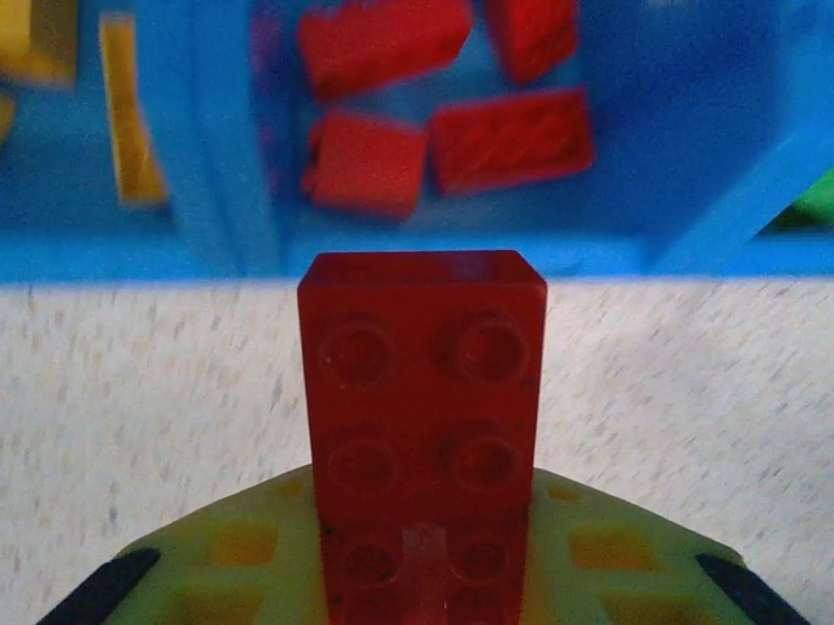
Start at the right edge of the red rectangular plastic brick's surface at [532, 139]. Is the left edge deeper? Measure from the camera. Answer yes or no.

no

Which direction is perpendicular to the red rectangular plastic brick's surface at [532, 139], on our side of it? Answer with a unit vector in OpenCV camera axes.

(0.20, 0.15, -0.97)

